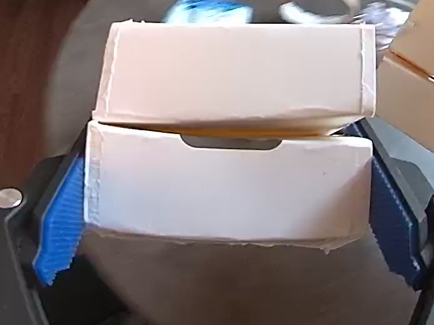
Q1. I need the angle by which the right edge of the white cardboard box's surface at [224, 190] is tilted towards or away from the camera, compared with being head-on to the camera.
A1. Away from the camera by 1 degree

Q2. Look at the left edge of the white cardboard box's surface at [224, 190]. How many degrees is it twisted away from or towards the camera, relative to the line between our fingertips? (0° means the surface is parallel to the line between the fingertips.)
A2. Towards the camera by 1 degree

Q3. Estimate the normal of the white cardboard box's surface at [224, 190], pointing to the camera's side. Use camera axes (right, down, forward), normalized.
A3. x=0.00, y=0.04, z=-1.00

